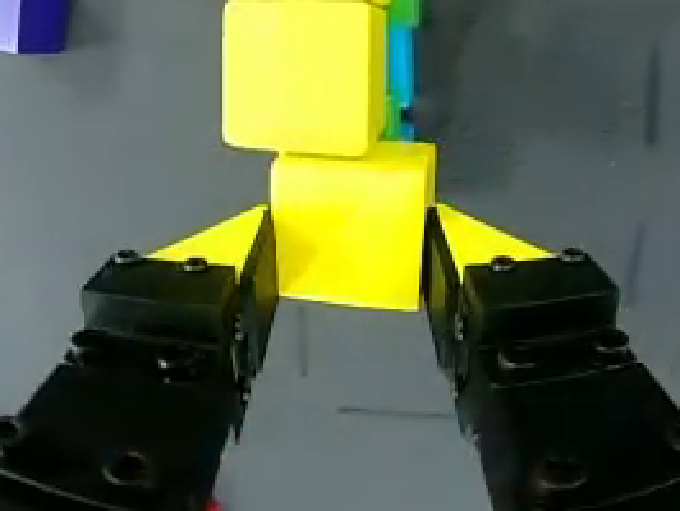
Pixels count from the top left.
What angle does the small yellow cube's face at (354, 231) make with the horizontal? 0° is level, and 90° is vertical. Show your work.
Normal (right, down, forward): x=-0.18, y=0.37, z=-0.91
Up: x=-0.21, y=0.40, z=-0.89
Result: 3°
